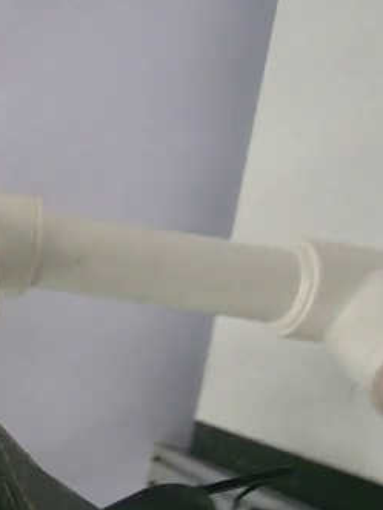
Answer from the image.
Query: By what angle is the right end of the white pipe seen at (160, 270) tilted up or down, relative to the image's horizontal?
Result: down by 10 degrees
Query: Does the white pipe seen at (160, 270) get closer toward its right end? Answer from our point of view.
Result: no
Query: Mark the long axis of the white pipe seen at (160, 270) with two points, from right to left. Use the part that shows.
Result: (297, 294) and (38, 250)
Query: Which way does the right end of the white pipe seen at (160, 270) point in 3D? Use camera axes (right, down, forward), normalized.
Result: x=0.88, y=0.19, z=0.42
